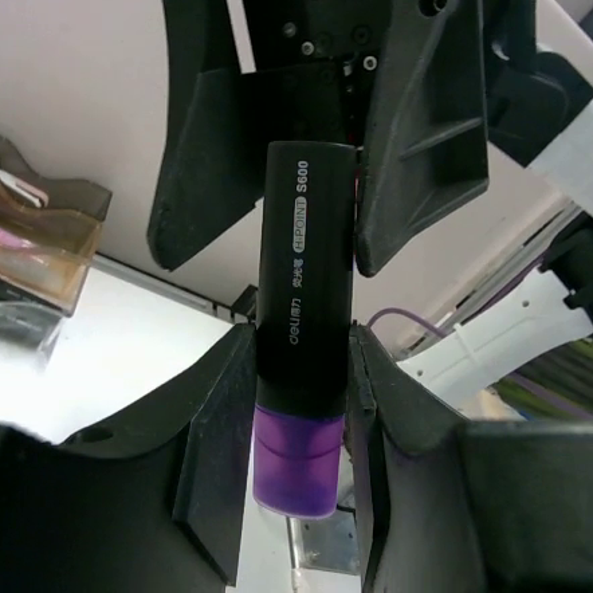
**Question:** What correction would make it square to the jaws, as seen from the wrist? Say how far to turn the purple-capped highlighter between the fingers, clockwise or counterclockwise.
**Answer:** Turn it counterclockwise by 5°.

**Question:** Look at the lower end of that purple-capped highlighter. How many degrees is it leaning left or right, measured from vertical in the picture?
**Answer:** Left by 3°.

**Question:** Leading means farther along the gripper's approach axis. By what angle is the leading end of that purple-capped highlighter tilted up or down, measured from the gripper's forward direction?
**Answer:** Up by 46°.

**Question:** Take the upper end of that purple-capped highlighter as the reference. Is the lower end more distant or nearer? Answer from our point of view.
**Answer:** More distant.

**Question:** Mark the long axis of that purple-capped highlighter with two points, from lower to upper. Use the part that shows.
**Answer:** (294, 517) and (313, 142)

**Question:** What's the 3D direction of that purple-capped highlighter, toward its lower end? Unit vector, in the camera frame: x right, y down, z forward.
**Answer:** [-0.05, 0.99, 0.16]

